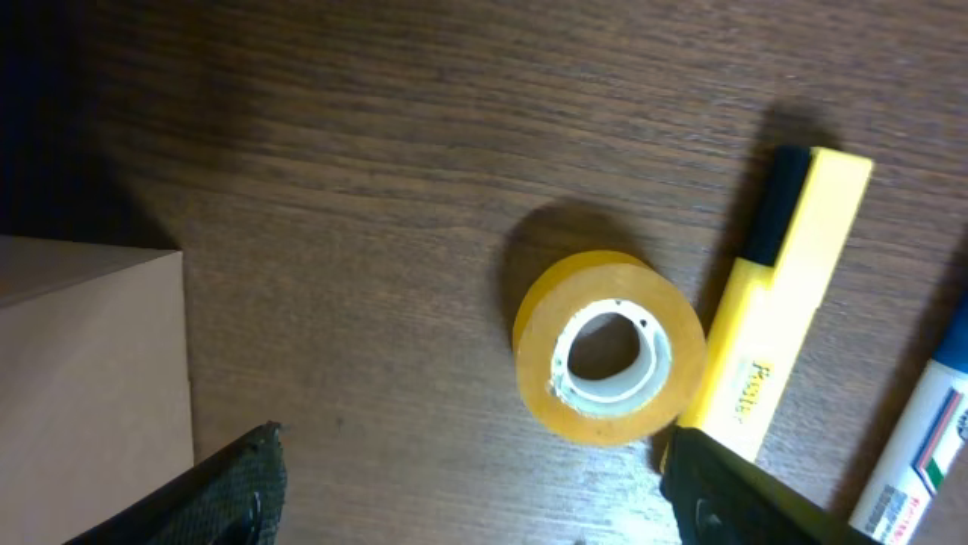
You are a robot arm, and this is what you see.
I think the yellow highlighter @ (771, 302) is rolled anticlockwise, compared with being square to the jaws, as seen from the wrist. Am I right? No
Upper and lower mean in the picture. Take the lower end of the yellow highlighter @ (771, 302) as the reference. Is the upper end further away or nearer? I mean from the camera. Nearer
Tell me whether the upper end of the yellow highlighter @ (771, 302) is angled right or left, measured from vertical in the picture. Right
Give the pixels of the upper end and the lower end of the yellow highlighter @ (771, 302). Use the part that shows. (828, 149) and (718, 446)
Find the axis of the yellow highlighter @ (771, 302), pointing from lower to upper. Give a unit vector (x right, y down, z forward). [0.20, -0.95, -0.26]
